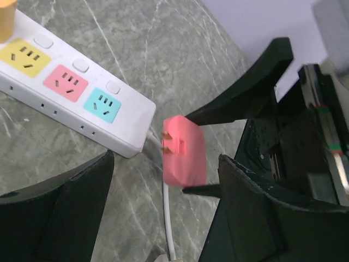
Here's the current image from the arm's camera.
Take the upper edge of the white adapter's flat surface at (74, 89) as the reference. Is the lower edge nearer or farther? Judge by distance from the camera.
nearer
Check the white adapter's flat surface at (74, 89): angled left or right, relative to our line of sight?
right
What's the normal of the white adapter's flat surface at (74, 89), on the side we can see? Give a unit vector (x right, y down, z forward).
[0.60, -0.39, -0.69]
